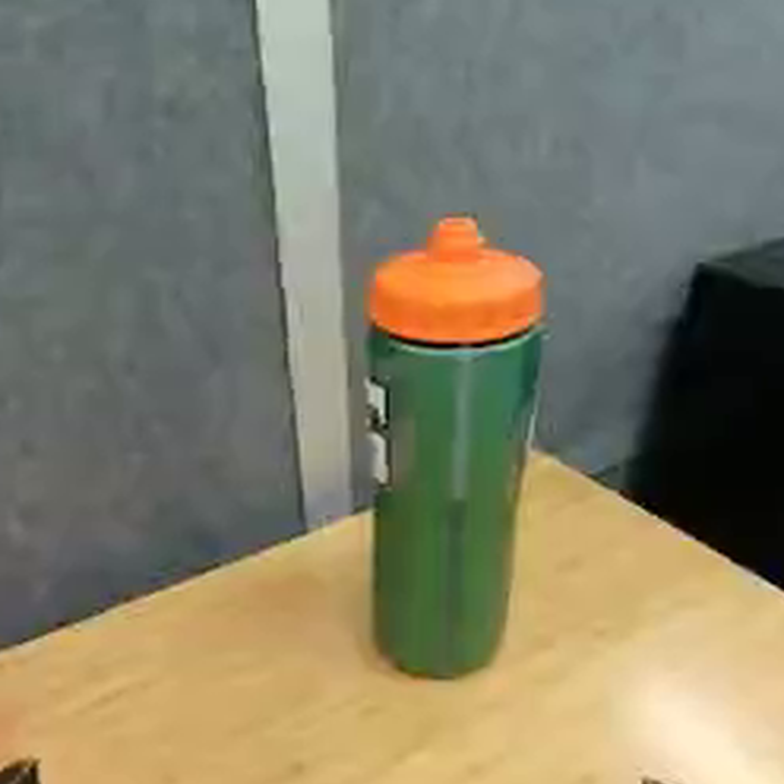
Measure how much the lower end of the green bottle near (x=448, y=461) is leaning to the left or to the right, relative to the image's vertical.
5 degrees to the left
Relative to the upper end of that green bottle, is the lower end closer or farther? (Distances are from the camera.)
farther
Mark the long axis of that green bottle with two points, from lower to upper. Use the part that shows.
(x=429, y=676) and (x=470, y=219)
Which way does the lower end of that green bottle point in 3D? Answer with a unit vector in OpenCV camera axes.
(-0.02, 0.92, 0.40)
